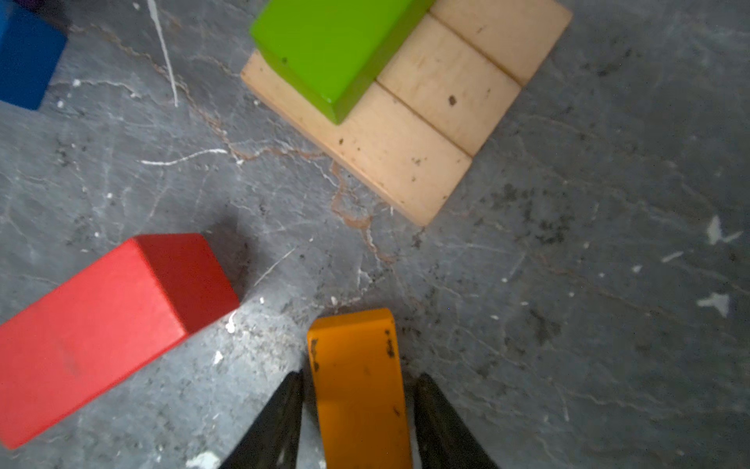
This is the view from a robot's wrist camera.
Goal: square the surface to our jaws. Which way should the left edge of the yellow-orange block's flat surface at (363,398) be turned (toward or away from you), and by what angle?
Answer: Turn it toward me by 1°.
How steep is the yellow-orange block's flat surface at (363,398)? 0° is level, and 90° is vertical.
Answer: 1°.
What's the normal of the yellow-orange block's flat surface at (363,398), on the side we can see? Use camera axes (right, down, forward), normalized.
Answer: (0.04, 0.04, -1.00)
